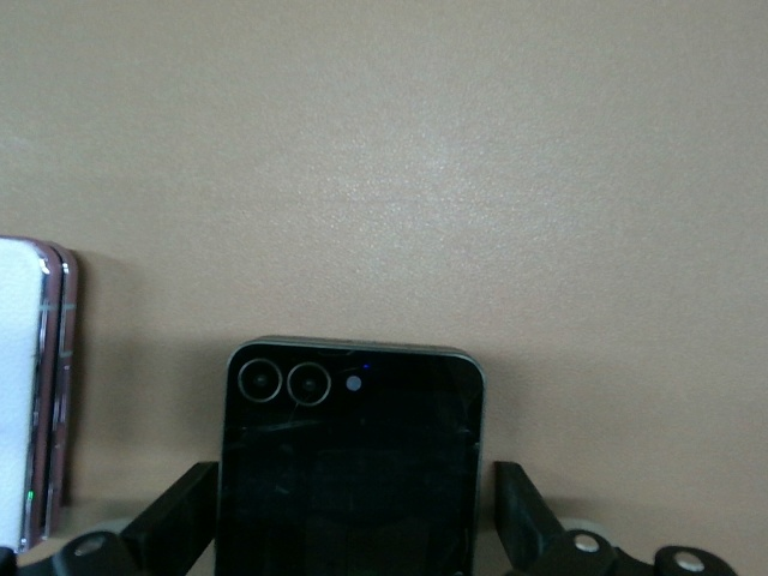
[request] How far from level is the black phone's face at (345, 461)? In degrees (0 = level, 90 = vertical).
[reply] 2 degrees
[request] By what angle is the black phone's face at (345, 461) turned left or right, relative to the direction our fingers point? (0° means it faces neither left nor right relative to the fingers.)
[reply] right by 2 degrees
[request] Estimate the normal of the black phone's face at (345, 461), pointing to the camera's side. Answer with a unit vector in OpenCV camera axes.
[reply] x=0.02, y=0.00, z=-1.00
